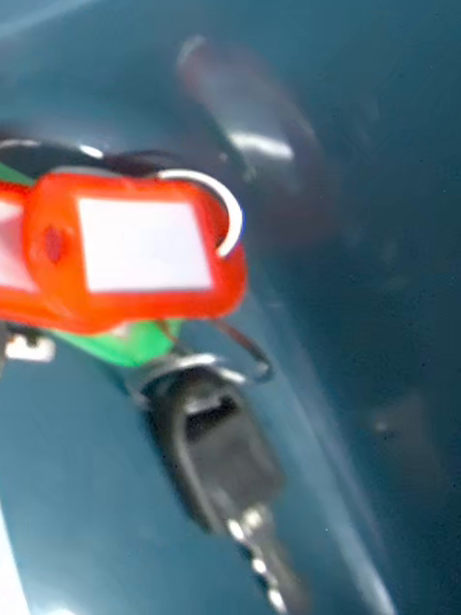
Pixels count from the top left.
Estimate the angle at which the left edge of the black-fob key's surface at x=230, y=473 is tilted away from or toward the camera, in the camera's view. Toward the camera by 48°
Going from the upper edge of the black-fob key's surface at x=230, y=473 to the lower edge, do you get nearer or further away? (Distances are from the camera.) Further away
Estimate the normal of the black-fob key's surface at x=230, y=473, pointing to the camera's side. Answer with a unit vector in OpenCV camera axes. x=0.74, y=0.12, z=-0.66
